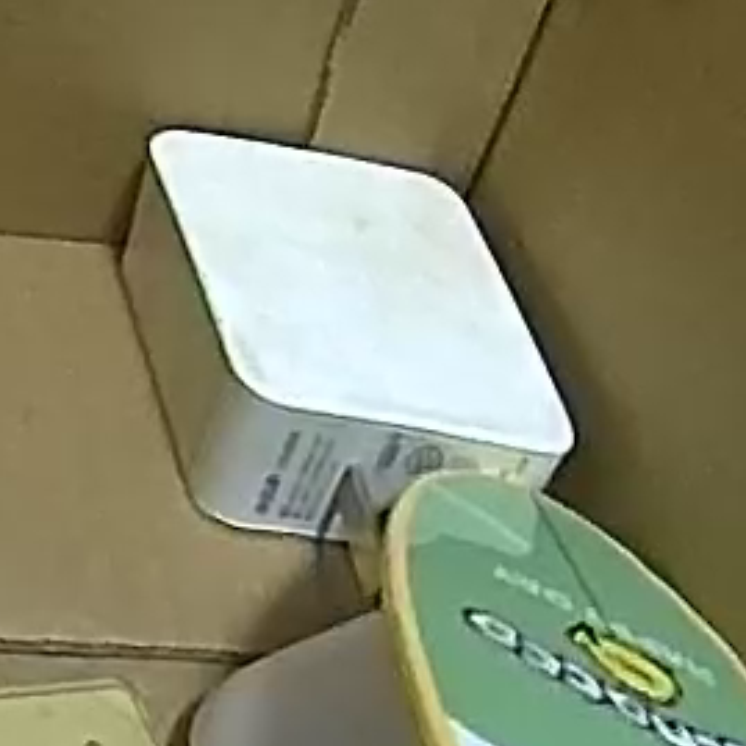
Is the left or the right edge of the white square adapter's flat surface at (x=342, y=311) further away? Right
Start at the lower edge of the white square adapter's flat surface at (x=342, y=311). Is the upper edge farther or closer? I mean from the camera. Farther
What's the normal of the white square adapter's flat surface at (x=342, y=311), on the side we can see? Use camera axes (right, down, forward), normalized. [0.33, -0.68, -0.65]
